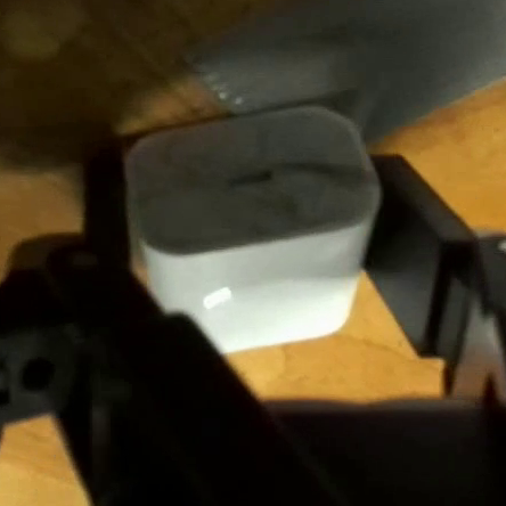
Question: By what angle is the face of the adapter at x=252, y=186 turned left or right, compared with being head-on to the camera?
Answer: right by 5 degrees

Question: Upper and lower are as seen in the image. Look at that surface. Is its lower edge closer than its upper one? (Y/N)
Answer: Y

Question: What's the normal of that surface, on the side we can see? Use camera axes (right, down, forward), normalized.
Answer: [0.07, -0.42, -0.90]

